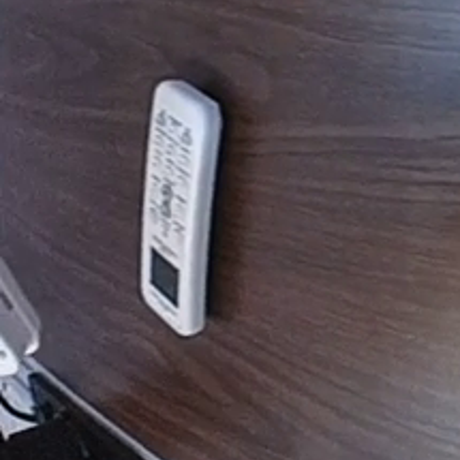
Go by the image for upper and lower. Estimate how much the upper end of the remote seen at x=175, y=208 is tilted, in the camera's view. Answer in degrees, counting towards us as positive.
26
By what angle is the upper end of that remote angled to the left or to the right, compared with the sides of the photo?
Right by 4 degrees
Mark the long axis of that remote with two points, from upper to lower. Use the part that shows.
x=188, y=83 and x=172, y=334
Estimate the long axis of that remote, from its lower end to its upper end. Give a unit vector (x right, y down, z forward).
[0.10, -0.89, -0.45]
